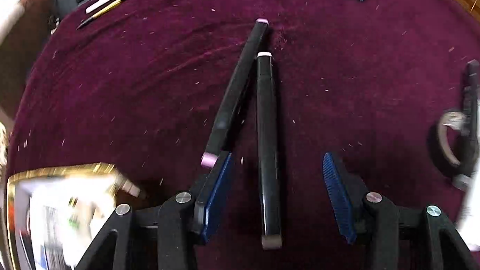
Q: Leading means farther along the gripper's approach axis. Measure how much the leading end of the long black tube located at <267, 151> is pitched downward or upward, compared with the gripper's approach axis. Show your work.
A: Ends: upper <263, 52>; lower <273, 248>
Axis, lower to upper (right, down, forward): [0.02, -0.92, 0.38]
Fingers: [0.15, -0.40, 0.90]
Result: up by 44°
